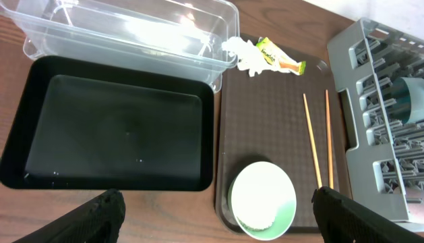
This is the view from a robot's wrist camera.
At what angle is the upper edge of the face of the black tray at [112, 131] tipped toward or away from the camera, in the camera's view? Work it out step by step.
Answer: Normal (right, down, forward): (0.31, -0.30, -0.90)
Result: 15° away.
